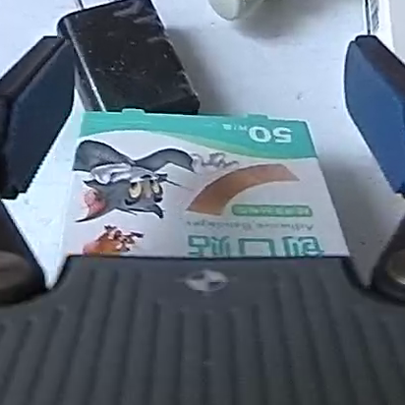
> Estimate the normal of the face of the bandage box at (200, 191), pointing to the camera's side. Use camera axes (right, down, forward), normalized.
x=0.07, y=-0.78, z=-0.62
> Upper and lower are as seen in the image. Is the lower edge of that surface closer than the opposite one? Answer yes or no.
yes
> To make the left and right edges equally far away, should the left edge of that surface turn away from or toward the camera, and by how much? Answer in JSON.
{"turn": "away", "degrees": 7}
